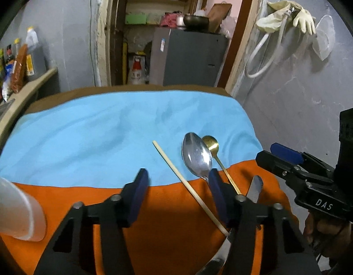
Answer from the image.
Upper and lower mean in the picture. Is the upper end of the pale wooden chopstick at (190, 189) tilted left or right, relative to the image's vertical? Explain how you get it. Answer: Ends: upper (153, 140); lower (228, 235)
Result: Left
